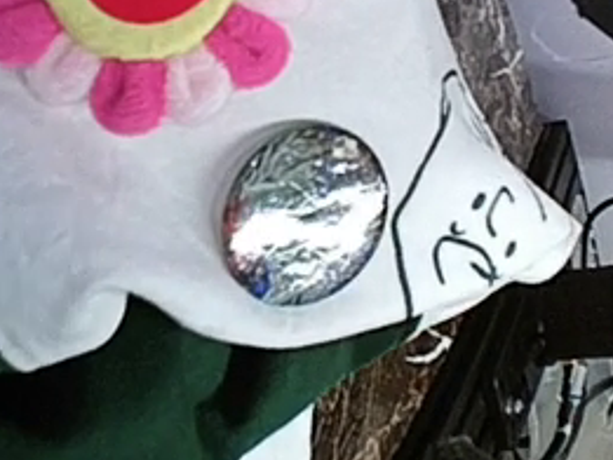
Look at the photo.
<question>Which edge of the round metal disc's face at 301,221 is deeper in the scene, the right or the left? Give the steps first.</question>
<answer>Normal (right, down, forward): [0.60, 0.24, -0.77]
Result: The right edge.</answer>
